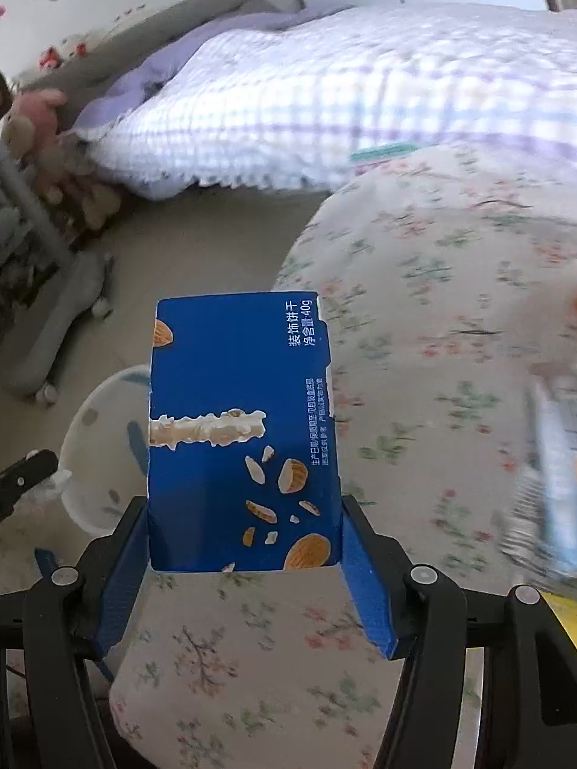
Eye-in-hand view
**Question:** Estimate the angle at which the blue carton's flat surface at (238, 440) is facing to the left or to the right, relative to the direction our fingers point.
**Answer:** 2 degrees to the left

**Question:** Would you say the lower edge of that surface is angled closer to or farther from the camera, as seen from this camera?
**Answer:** closer to the camera

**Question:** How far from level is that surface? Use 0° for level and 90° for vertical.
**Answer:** 28 degrees

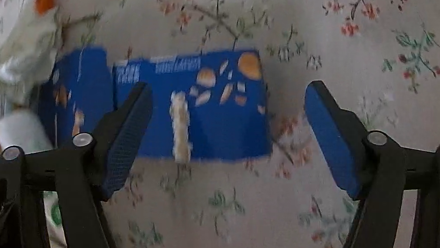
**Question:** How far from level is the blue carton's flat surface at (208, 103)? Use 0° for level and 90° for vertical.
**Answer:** 4 degrees

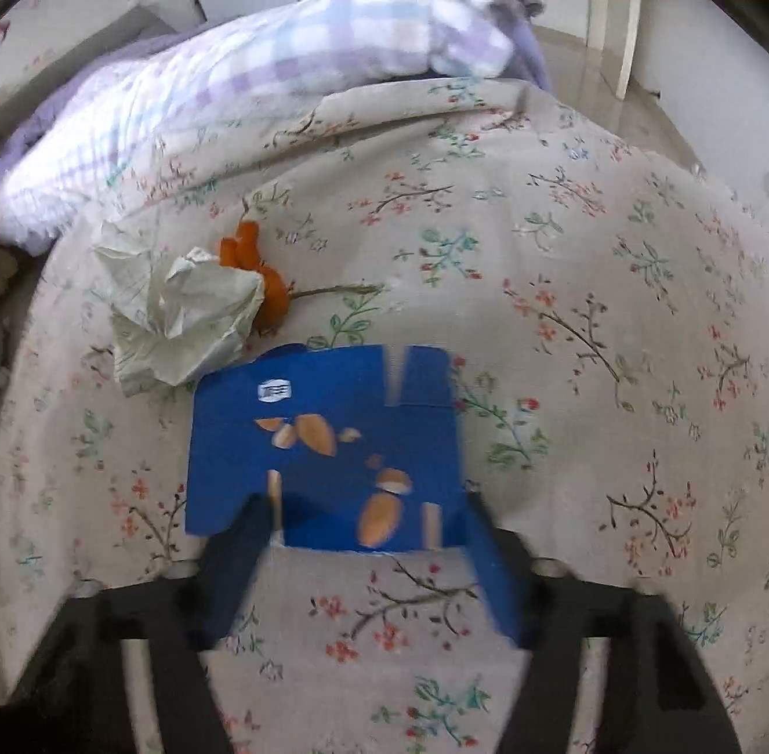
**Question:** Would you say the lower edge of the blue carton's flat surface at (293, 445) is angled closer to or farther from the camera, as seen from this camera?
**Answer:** closer to the camera

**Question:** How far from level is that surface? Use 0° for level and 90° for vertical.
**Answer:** 6 degrees

